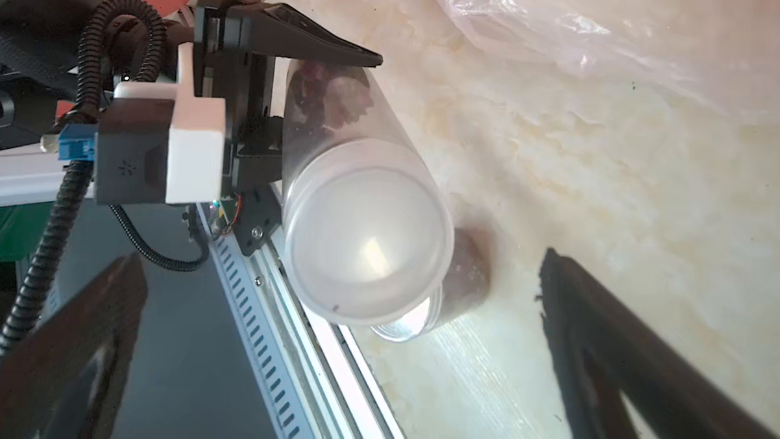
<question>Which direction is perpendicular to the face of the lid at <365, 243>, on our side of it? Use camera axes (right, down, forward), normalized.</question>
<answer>[0.14, 0.47, -0.87]</answer>
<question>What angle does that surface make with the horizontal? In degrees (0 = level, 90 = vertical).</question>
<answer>45°</answer>
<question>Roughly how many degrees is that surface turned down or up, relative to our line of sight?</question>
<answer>31° down</answer>
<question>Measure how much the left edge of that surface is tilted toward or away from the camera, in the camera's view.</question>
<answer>6° toward the camera</answer>
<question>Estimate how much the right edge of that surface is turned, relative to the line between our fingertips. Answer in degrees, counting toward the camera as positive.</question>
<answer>-3</answer>
